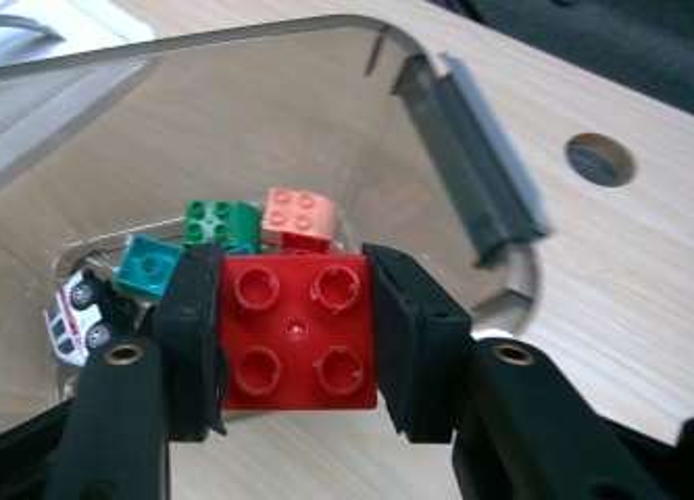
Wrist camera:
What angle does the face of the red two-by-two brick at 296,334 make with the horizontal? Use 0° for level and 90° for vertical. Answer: 15°
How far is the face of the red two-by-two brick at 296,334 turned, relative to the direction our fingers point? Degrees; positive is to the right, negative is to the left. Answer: -1
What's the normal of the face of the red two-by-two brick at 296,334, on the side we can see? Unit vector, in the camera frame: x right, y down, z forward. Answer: x=0.19, y=-0.18, z=-0.96
